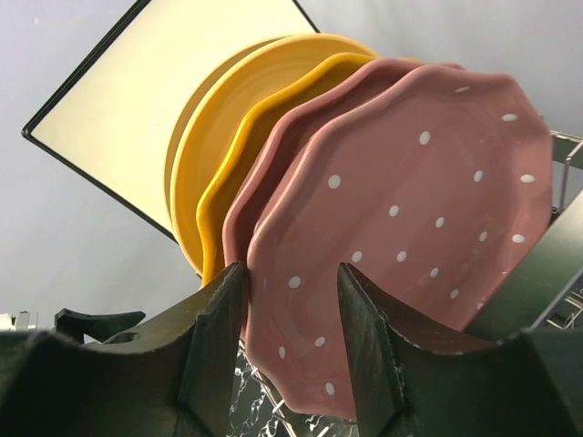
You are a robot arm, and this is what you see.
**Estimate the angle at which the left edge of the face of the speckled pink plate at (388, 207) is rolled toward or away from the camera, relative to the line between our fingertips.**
24 degrees toward.

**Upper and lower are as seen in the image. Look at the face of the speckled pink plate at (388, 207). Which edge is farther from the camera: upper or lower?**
Lower.

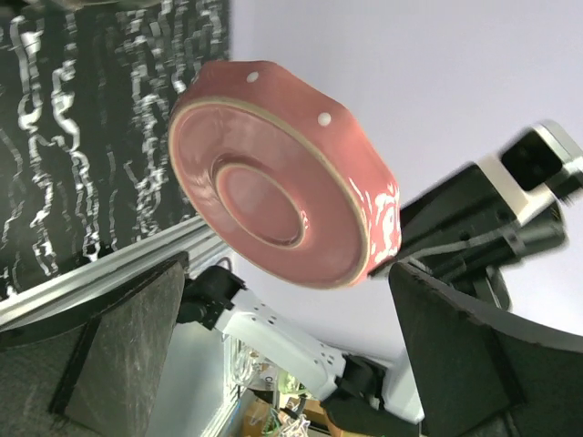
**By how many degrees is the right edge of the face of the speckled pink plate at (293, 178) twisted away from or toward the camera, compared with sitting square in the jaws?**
31 degrees toward.

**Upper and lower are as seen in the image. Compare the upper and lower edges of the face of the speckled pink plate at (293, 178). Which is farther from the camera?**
Lower.

